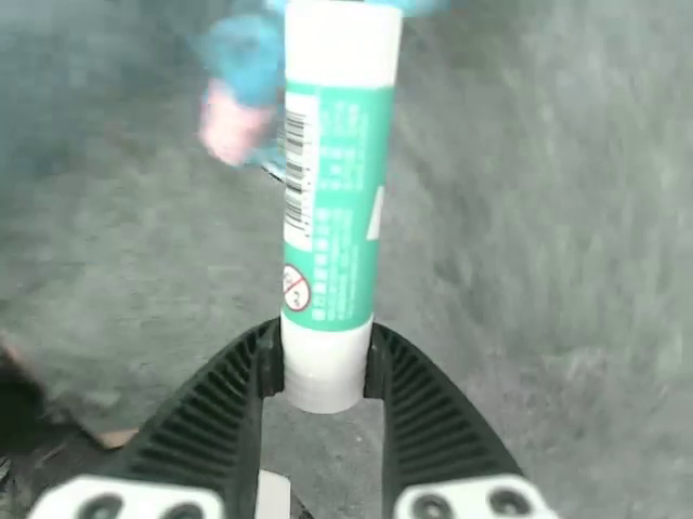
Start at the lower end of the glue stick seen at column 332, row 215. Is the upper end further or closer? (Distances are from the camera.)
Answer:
closer
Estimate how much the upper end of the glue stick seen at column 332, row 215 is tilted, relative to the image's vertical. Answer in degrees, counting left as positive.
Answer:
-3
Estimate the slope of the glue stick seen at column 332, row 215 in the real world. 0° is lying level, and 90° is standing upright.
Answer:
17 deg
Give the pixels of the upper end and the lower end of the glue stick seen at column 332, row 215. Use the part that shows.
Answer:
column 344, row 0 and column 321, row 413
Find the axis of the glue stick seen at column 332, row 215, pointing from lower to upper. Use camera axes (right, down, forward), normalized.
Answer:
[0.07, -0.90, -0.43]
